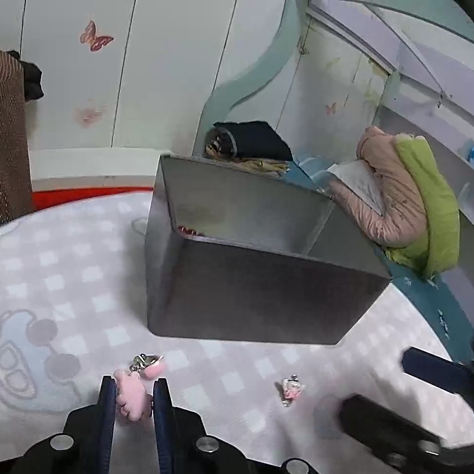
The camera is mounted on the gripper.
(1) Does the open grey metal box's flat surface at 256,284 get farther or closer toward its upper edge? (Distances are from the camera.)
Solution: closer
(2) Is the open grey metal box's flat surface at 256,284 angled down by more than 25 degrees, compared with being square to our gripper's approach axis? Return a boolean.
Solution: true
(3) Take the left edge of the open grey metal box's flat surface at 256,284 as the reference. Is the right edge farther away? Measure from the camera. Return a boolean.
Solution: true
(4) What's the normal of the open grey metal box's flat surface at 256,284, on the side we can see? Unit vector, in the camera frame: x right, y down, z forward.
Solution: (0.23, 0.59, -0.77)
